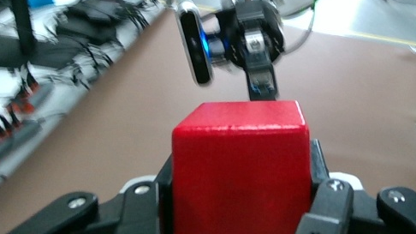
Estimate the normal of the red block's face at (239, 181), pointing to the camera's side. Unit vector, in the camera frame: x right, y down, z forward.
x=-0.17, y=0.19, z=-0.97
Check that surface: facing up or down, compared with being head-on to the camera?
Down
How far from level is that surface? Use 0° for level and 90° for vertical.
64°
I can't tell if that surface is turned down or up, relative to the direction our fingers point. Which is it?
Up
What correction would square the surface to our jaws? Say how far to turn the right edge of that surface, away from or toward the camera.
Turn it toward the camera by 1°
